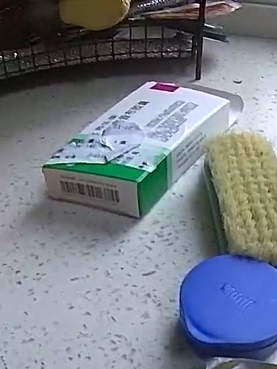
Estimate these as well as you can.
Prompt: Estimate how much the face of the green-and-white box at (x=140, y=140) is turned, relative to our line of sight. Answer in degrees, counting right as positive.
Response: -4

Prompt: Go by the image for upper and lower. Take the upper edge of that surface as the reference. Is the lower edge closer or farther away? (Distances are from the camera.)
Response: closer

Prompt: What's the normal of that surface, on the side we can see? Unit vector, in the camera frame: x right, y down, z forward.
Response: [-0.05, -0.78, -0.62]

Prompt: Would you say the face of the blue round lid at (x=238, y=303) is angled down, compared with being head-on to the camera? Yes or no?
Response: no

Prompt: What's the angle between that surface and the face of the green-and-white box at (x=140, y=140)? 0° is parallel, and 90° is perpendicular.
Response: 2 degrees

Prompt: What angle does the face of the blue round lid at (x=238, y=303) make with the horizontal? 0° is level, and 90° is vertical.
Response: 0 degrees

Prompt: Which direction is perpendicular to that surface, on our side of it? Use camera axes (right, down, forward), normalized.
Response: [-0.07, -0.79, -0.61]

